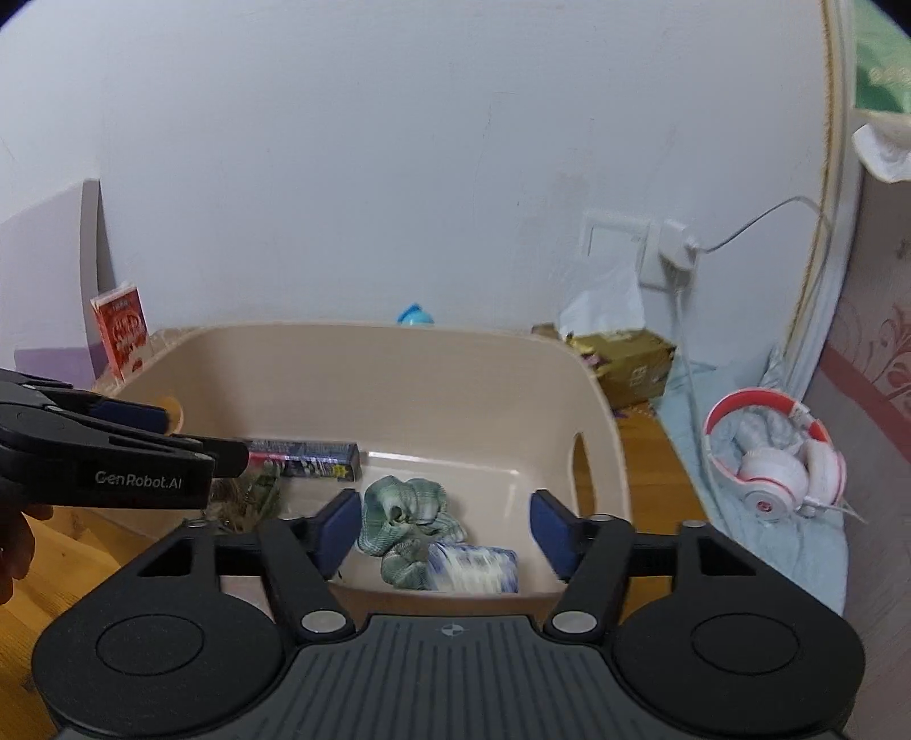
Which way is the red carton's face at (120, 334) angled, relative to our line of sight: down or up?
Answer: Down.
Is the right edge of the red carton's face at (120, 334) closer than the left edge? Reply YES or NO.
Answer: NO
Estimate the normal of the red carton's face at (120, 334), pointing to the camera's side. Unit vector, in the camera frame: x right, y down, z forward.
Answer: [0.89, 0.24, -0.38]
